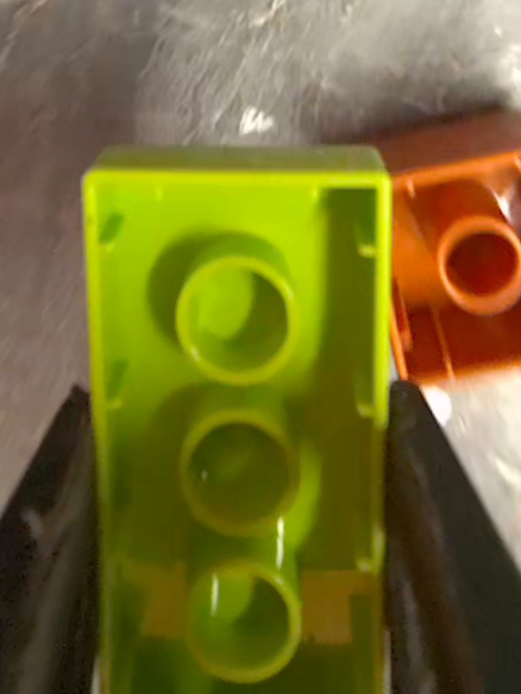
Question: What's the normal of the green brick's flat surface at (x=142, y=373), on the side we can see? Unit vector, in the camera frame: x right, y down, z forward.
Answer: [-0.03, 0.43, -0.90]

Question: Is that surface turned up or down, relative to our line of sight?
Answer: Down

